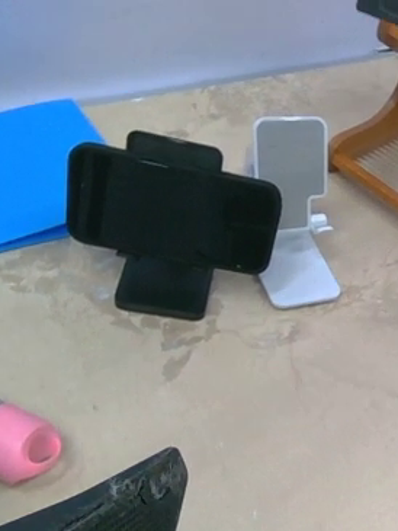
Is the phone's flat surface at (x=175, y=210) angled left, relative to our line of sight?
Yes

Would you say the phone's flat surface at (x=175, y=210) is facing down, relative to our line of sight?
Yes

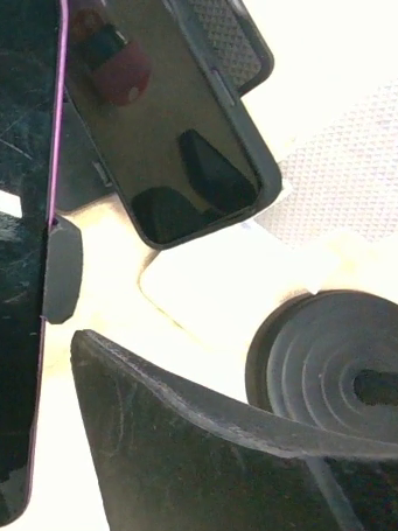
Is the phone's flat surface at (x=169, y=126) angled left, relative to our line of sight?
Yes

